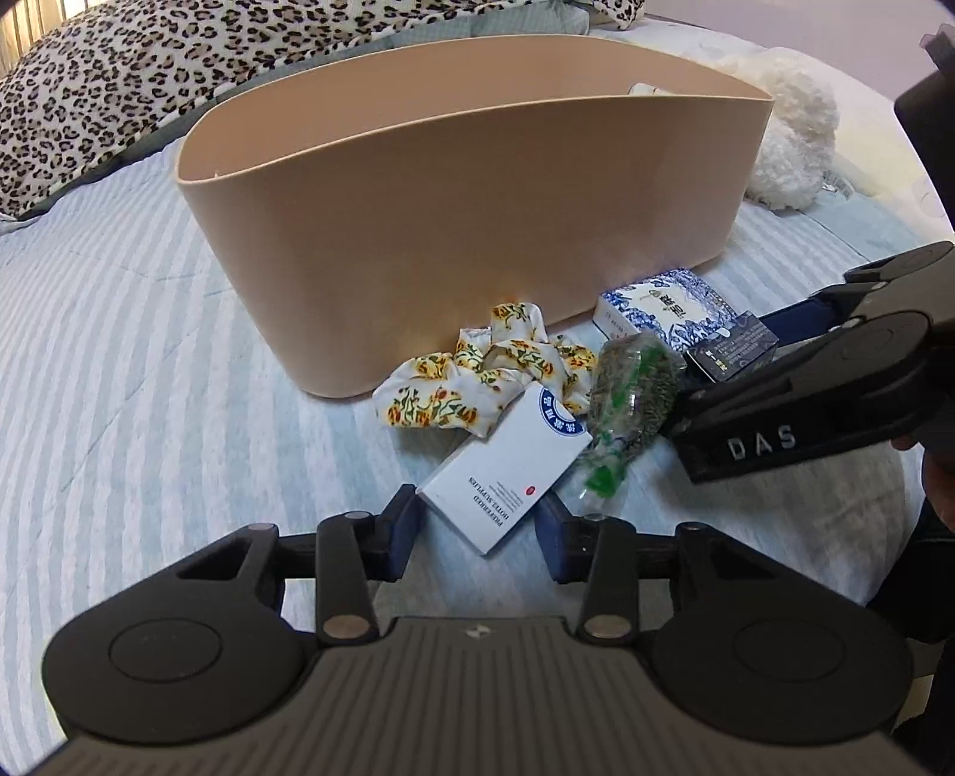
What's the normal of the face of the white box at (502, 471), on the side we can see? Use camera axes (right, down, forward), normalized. (0.11, -0.27, -0.96)
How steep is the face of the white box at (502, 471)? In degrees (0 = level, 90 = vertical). 25 degrees
